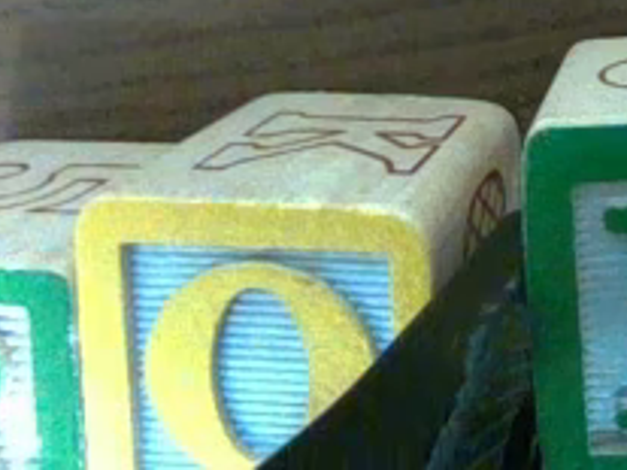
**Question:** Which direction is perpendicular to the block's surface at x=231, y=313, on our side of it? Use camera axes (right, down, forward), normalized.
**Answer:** (-0.36, 0.37, -0.85)

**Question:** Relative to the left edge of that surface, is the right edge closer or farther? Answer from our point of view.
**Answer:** Closer

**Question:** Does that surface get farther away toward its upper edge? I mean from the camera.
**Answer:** No

